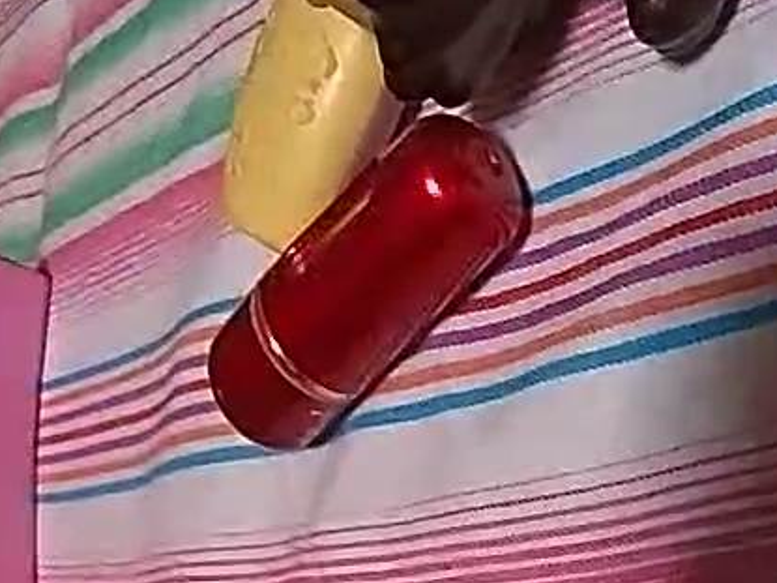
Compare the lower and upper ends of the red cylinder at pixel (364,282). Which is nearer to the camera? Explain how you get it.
Ends: upper (500,136); lower (238,433)
Axis, lower to upper (right, down, forward): x=0.62, y=-0.62, z=-0.48
Result: upper
